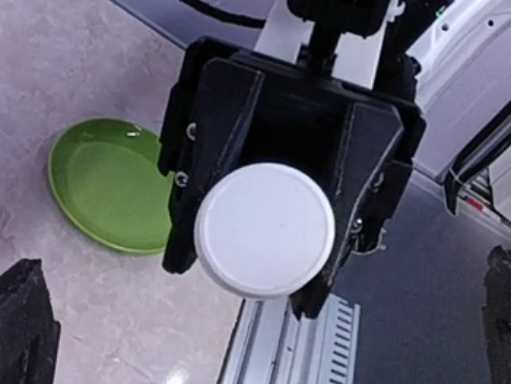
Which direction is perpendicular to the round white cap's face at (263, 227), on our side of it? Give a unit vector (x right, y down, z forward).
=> x=0.02, y=-0.14, z=-0.99
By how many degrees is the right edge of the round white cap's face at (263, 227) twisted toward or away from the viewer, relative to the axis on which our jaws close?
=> 3° away
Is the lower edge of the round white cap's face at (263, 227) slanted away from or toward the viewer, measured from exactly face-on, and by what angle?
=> 4° toward
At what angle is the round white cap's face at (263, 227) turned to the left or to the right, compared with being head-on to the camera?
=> 2° right
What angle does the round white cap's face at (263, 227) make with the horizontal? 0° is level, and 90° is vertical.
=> 43°
